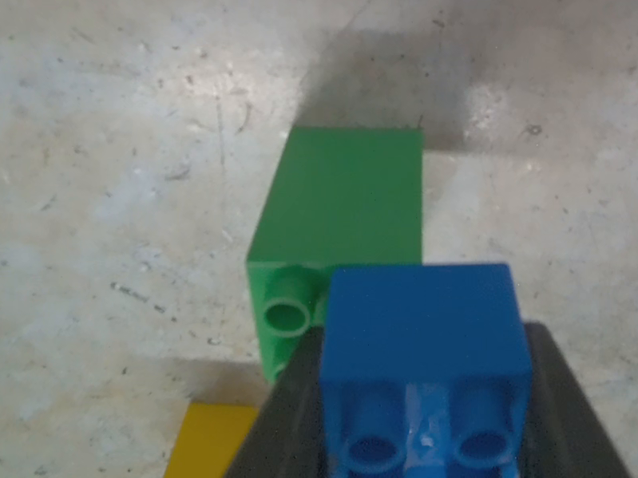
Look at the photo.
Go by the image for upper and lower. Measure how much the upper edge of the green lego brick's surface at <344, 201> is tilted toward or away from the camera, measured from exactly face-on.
Away from the camera by 43 degrees.
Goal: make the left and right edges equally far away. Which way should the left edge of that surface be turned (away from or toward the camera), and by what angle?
Turn it toward the camera by 2 degrees.
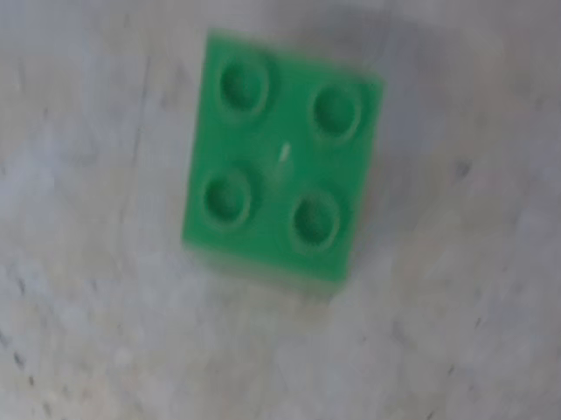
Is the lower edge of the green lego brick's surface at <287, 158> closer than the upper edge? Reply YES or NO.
YES
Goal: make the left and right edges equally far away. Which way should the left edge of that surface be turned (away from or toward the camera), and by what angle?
Turn it away from the camera by 7 degrees.
